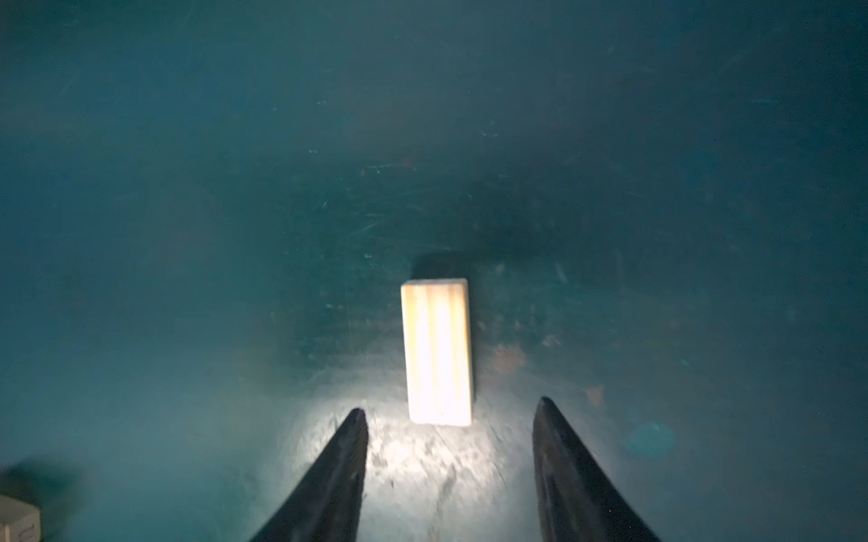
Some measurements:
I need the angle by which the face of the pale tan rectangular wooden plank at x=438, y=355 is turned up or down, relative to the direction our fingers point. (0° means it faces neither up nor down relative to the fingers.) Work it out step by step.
Normal (right, down, forward): (-0.21, 0.14, -0.97)
Fingers: (0.00, -0.51, 0.86)
Result: 23 degrees up.

